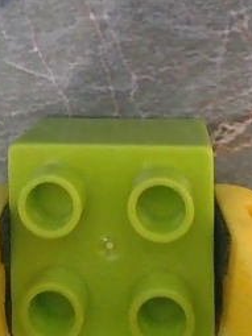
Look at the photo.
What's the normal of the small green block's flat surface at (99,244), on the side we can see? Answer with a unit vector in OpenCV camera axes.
[-0.08, 0.27, -0.96]
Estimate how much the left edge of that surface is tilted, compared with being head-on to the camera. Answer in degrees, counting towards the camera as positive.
-8
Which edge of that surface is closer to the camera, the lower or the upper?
the upper edge
